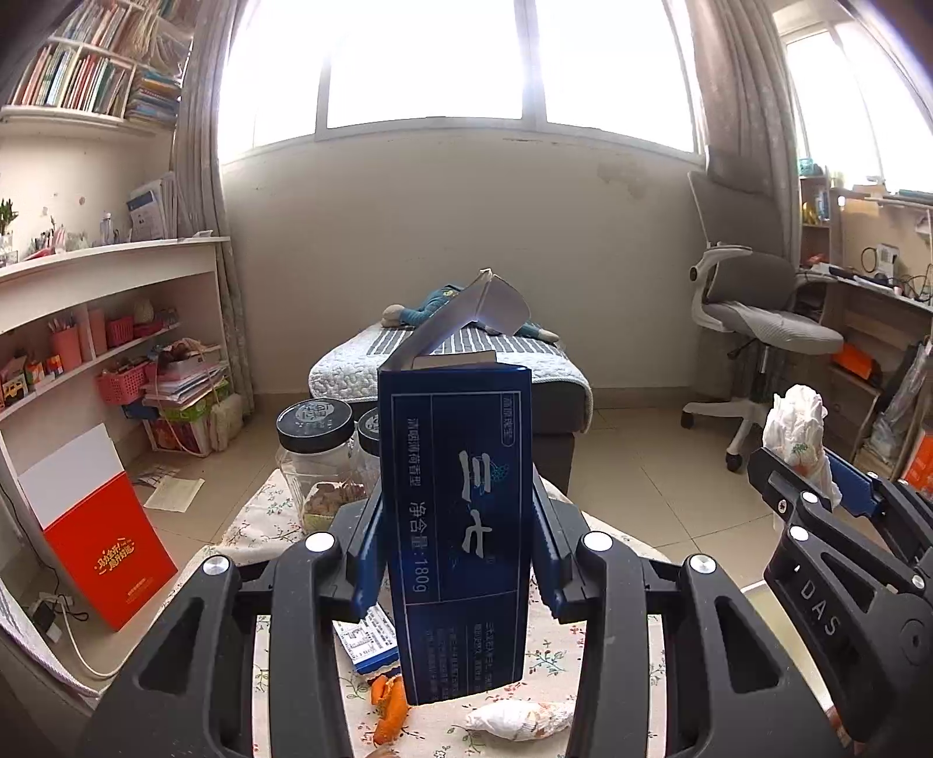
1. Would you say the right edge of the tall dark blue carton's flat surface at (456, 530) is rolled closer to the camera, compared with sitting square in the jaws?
no
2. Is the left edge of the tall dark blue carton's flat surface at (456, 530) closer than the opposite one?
yes
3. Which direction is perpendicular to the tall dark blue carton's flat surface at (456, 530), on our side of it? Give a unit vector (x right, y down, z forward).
[0.18, -0.09, -0.98]
